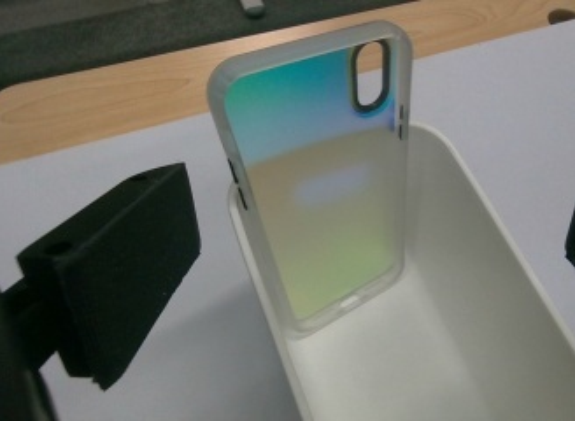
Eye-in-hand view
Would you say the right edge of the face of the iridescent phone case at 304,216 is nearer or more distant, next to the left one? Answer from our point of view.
More distant.
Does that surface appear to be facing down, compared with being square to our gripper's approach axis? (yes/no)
Yes.
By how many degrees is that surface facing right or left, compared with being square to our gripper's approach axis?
36 deg right.
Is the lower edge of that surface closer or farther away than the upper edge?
Farther away.
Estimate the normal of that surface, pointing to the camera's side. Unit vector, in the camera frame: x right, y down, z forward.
(0.43, 0.52, -0.74)
